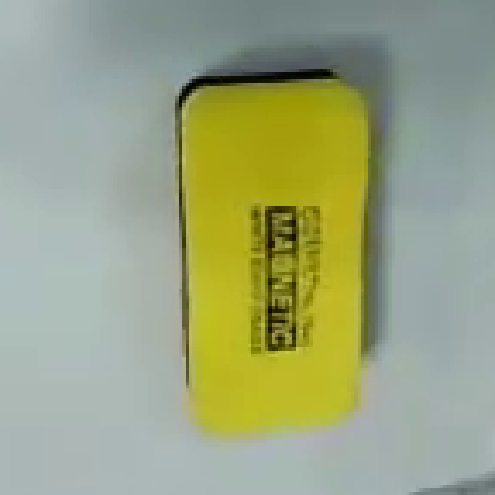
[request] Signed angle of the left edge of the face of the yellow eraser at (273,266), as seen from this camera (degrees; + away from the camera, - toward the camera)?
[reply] -5
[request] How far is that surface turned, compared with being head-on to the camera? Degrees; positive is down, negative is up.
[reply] 23
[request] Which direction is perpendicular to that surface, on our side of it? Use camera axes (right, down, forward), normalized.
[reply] (0.05, 0.36, -0.93)
